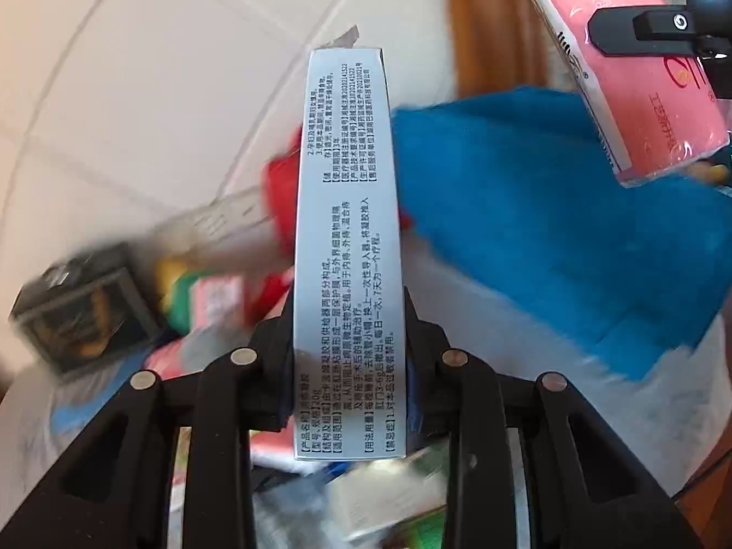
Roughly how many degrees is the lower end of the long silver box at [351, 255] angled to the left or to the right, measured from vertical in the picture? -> to the right by 1°
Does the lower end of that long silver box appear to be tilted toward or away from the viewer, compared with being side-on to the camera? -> toward the viewer
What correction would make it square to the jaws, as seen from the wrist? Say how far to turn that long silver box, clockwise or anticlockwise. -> turn it clockwise by 1°
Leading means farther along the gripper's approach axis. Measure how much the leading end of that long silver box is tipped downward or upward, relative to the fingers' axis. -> upward by 53°
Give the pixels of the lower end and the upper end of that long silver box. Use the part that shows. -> [353, 461] and [347, 47]
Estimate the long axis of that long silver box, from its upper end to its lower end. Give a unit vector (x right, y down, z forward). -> (0.03, 0.98, -0.19)
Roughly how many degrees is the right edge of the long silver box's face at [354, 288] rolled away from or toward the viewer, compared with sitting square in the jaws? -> toward the viewer by 3°
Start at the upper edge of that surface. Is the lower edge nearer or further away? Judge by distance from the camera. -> nearer
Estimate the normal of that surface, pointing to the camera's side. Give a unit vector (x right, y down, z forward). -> (0.02, -0.18, -0.98)
